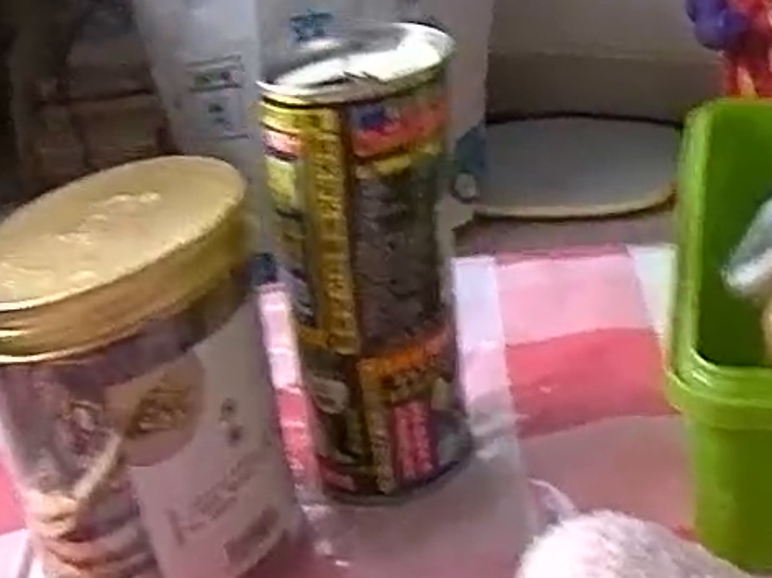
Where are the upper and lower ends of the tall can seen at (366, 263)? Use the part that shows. (350, 29) and (399, 496)
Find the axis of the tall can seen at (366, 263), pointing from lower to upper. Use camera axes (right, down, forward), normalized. (-0.14, -0.88, -0.45)
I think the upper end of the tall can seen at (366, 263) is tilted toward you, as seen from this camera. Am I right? Yes.
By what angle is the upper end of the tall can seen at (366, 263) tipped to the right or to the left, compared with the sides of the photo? 6° to the left.
